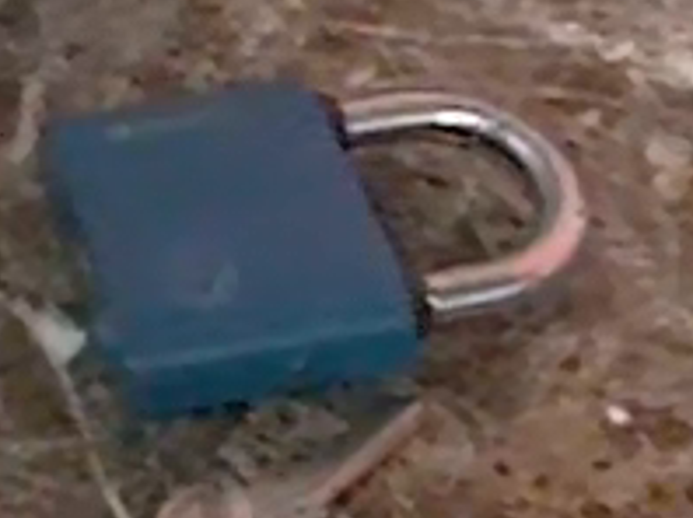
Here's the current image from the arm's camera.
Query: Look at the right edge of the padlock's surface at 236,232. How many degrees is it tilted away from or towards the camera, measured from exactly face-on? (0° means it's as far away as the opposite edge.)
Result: 3 deg away
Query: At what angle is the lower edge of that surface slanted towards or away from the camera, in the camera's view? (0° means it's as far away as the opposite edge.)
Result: 39 deg towards
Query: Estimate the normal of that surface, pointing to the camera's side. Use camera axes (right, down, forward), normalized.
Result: [0.07, -0.62, -0.78]
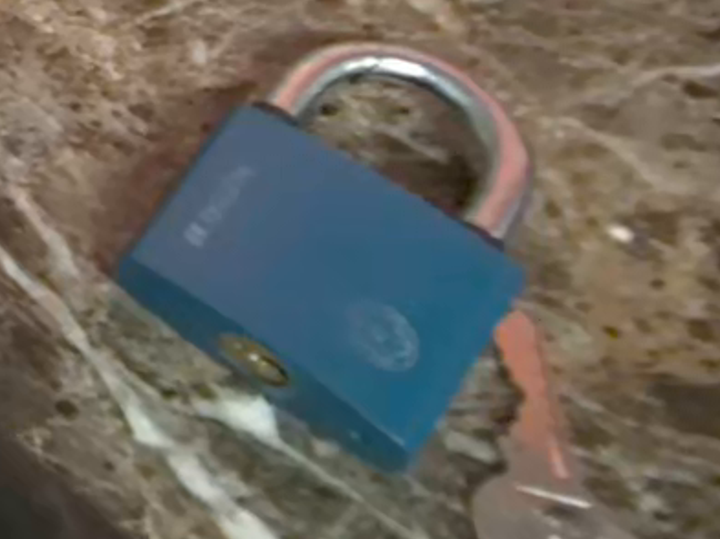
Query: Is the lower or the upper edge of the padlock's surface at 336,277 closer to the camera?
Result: lower
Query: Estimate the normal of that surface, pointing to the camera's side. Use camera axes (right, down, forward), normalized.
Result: [0.30, -0.39, -0.87]
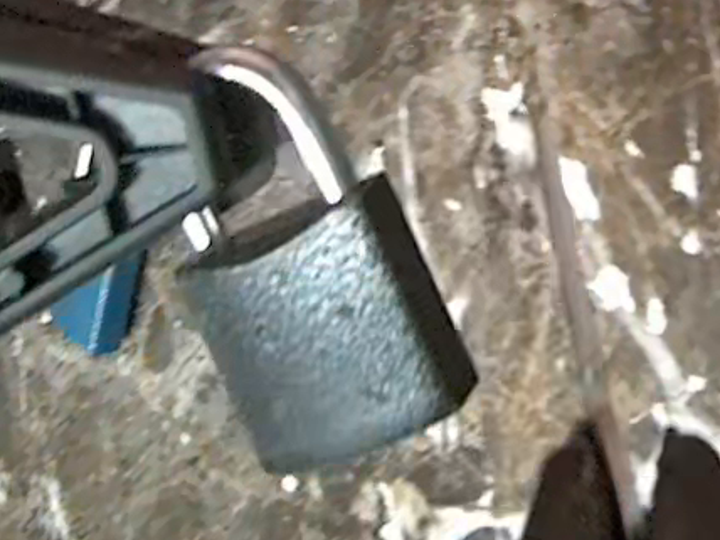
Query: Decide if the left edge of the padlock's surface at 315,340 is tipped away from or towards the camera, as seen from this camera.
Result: away
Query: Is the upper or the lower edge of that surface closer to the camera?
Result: upper
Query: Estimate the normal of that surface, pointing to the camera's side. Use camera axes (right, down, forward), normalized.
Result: [-0.46, 0.37, -0.81]
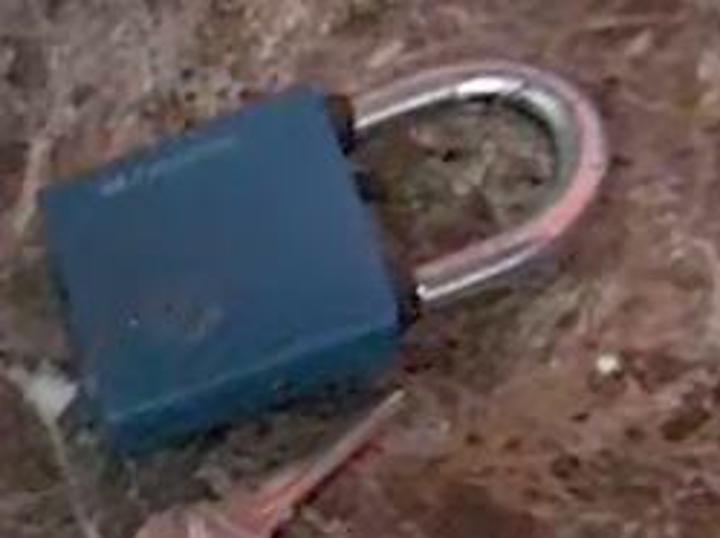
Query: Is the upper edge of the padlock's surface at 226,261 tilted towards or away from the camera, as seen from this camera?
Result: away
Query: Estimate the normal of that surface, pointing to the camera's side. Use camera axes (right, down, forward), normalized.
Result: [0.00, -0.58, -0.81]
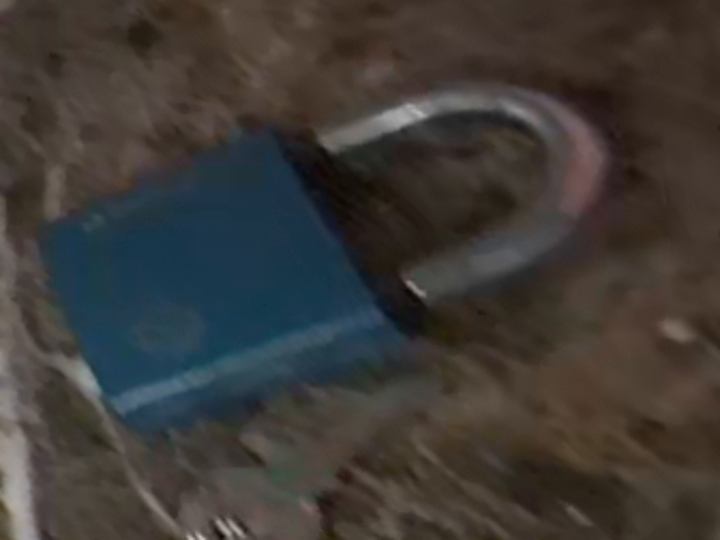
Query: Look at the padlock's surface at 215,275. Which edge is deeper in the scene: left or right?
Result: left
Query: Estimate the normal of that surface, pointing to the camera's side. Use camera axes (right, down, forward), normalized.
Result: [-0.35, -0.42, -0.84]
